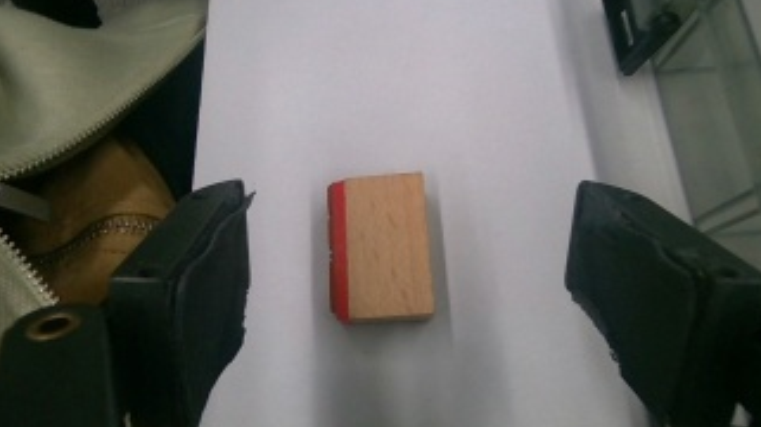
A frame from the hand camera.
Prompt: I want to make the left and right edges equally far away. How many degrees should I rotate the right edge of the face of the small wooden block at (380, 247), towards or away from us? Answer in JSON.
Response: {"turn": "away", "degrees": 2}

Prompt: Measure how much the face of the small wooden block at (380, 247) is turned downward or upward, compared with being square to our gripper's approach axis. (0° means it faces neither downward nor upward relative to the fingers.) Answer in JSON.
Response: {"direction": "up", "degrees": 37}

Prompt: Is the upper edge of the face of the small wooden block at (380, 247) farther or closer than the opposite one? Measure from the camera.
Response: farther

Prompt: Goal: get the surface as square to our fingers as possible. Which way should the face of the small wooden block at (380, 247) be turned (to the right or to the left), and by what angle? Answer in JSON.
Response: {"turn": "right", "degrees": 6}

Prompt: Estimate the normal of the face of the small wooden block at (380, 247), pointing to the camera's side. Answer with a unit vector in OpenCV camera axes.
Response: [-0.04, -0.26, -0.96]

